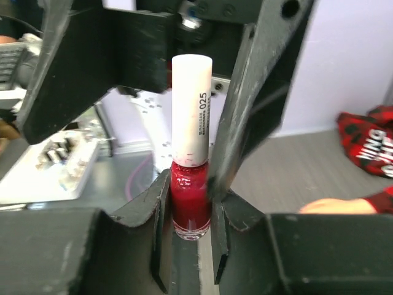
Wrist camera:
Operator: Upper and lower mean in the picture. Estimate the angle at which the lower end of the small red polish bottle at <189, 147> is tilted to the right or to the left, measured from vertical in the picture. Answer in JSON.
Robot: {"direction": "none", "degrees": 0}
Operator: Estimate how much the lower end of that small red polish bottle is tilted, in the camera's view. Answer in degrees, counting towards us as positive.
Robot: -25
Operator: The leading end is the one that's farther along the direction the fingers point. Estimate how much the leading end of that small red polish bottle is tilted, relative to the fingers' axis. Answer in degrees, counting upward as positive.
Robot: 62
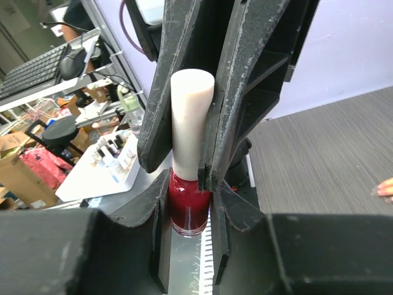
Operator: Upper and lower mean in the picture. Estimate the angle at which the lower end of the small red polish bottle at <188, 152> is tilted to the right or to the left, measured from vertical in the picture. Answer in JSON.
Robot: {"direction": "left", "degrees": 2}
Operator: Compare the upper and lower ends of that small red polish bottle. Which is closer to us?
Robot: upper
